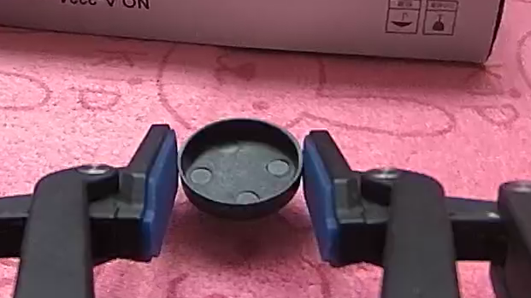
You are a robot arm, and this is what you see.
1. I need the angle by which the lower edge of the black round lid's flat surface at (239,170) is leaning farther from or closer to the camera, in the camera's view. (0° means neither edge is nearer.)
2 degrees closer.
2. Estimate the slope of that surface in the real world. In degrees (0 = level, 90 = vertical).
46 degrees.
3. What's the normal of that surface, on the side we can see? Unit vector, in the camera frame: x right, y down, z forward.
x=0.03, y=-0.07, z=-1.00
